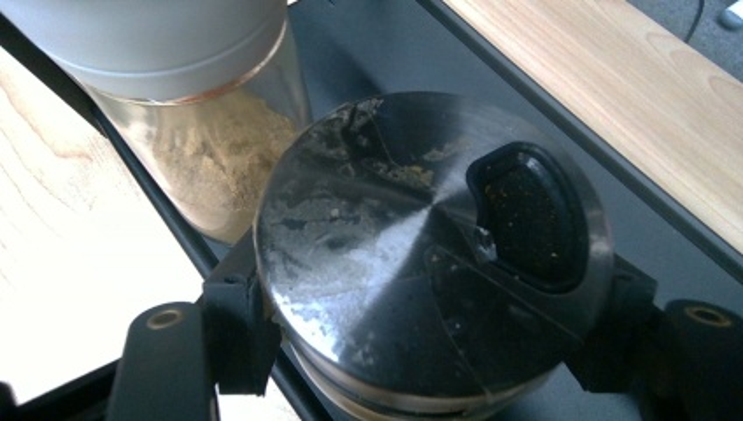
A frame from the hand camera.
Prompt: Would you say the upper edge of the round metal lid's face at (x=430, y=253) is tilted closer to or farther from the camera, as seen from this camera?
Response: Farther

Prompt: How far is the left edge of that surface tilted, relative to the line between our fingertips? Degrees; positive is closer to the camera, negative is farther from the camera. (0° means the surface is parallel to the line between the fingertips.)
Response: -1

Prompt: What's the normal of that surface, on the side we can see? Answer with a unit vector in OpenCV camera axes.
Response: x=0.00, y=-0.48, z=-0.88

